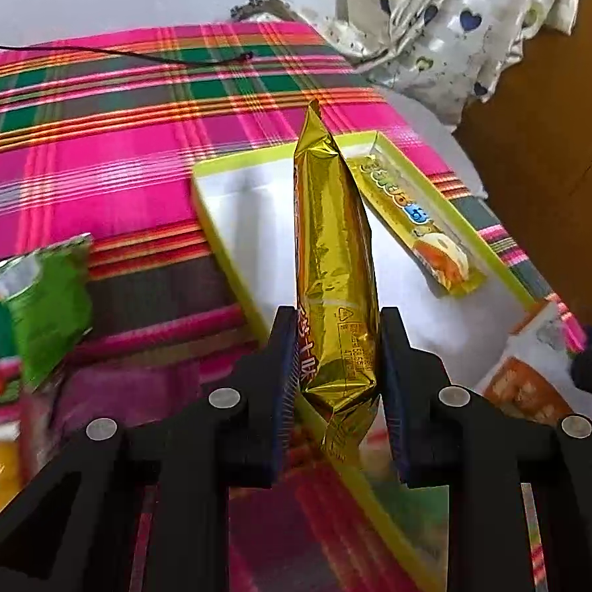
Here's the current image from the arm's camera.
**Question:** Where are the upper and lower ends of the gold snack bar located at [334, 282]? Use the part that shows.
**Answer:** [316, 101] and [352, 462]

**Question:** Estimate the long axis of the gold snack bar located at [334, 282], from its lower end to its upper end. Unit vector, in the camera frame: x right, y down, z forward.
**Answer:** [-0.04, -0.88, 0.46]

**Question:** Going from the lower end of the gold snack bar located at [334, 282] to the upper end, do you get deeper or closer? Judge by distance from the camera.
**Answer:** deeper

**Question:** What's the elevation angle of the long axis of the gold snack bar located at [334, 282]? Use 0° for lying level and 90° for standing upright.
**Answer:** 3 degrees

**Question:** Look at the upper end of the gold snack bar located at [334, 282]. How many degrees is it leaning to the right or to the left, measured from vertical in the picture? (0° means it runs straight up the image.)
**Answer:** 6 degrees left

